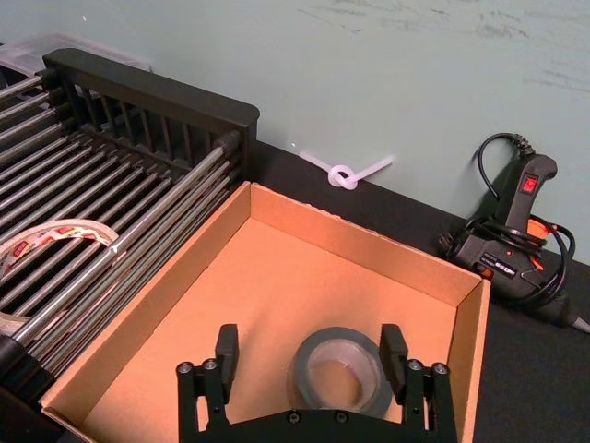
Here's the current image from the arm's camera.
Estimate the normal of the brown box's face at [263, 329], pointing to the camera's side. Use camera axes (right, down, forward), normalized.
(0.09, -0.69, -0.72)
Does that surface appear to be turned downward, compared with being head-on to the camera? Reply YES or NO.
NO
